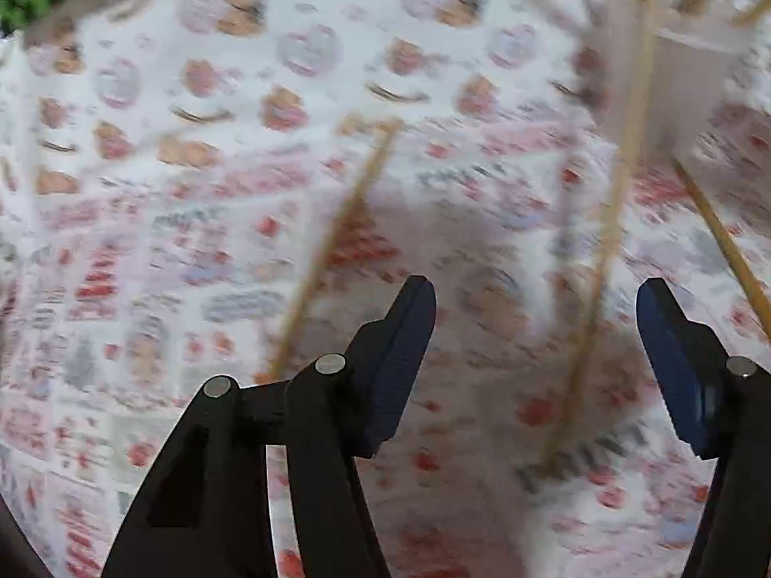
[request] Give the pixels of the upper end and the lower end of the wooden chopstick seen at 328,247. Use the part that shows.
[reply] 400,121 and 269,377
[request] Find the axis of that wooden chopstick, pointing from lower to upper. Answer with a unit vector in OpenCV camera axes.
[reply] (0.31, -0.81, 0.50)
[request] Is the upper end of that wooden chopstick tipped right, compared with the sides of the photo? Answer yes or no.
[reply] Yes.
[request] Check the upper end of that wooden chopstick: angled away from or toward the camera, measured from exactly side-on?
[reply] Away.
